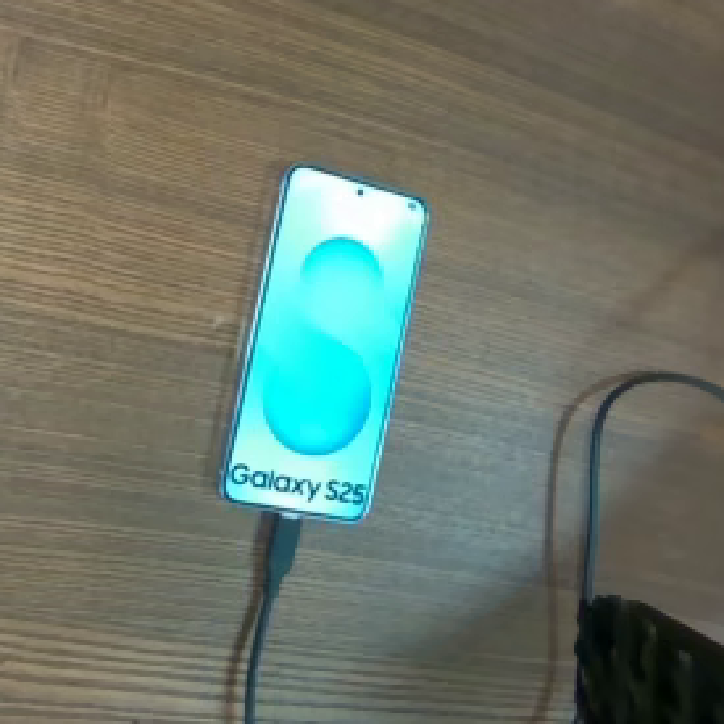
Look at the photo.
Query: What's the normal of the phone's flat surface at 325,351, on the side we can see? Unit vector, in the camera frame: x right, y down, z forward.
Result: [0.45, 0.05, -0.89]
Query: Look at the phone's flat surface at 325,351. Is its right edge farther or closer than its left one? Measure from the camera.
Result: farther
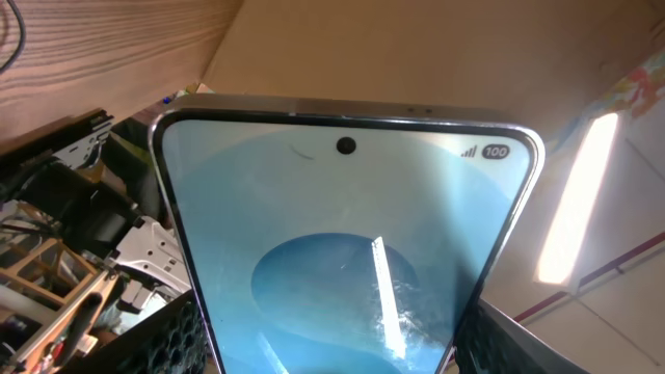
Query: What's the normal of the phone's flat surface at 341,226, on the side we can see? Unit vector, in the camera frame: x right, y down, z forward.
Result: [-0.03, 0.50, -0.87]
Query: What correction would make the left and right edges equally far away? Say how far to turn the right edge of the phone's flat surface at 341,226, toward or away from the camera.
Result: turn it 1 degree away from the camera
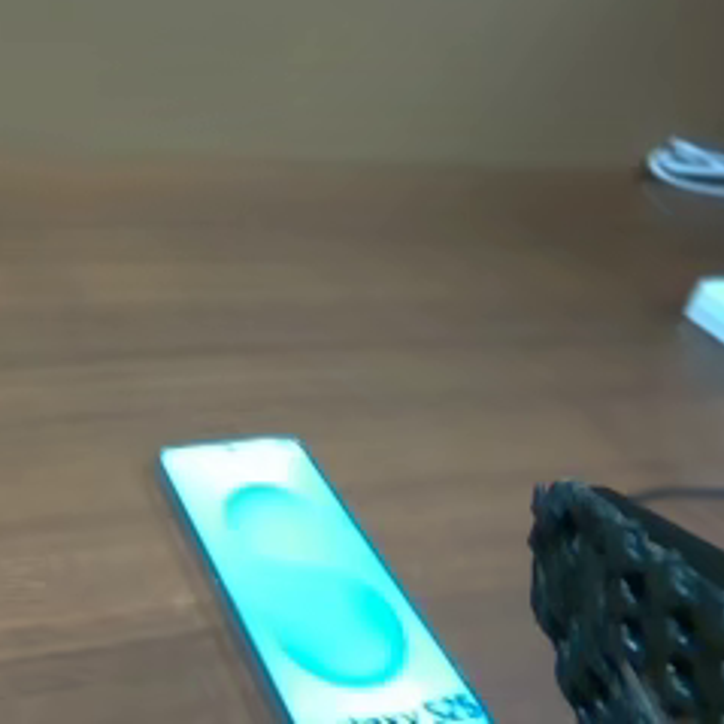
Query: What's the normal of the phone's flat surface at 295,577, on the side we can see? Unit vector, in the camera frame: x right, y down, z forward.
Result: [0.27, -0.80, -0.53]
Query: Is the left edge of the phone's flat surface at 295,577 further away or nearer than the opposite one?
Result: nearer
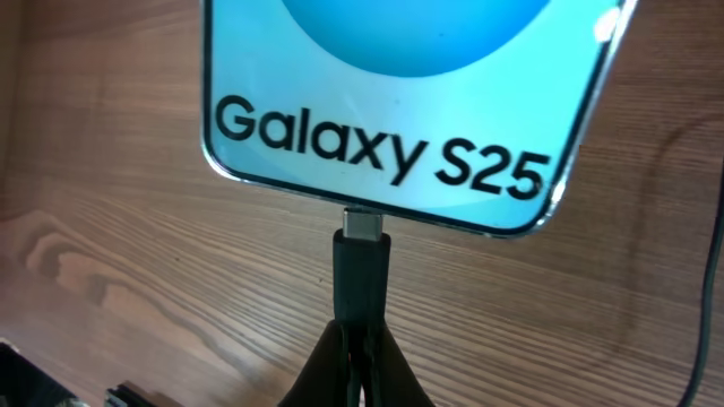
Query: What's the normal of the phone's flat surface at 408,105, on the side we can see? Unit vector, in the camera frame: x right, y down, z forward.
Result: [-0.19, 0.31, -0.93]
